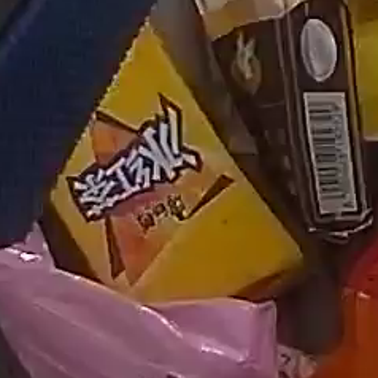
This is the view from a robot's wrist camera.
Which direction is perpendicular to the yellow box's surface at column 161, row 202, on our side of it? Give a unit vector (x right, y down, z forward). (0.09, -0.23, -0.97)
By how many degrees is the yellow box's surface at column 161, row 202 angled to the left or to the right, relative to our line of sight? 4 deg right
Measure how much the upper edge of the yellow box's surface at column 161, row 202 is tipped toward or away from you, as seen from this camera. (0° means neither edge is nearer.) 12 deg away
